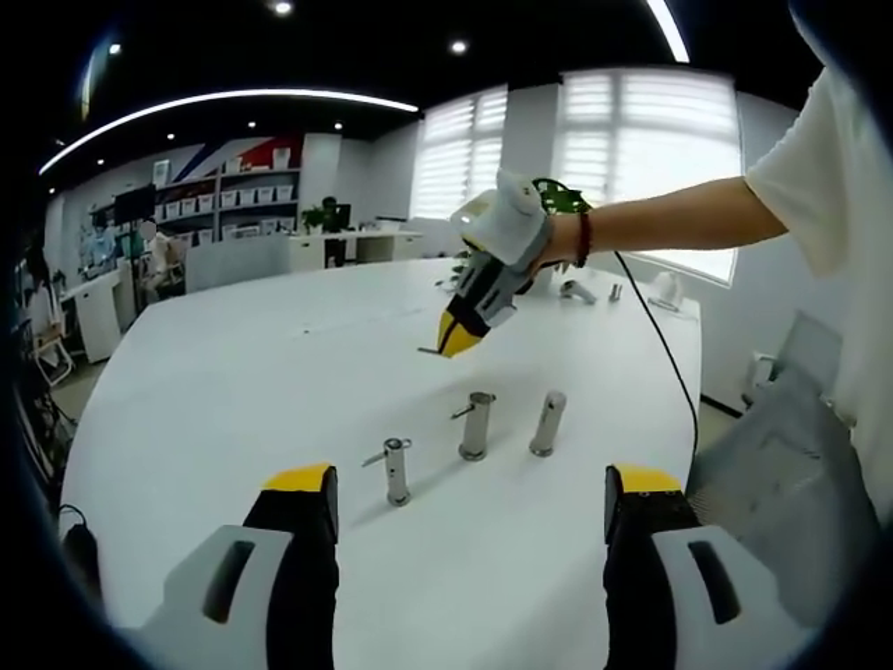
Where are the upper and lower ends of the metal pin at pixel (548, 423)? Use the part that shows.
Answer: (557, 391) and (538, 456)
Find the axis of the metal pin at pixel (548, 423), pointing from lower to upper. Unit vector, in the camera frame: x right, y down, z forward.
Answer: [0.06, -0.93, -0.37]
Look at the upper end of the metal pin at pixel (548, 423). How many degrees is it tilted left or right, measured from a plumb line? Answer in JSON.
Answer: {"direction": "left", "degrees": 1}
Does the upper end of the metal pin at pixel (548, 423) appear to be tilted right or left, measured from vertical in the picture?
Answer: right
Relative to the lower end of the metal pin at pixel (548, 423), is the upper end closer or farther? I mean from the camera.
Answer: closer
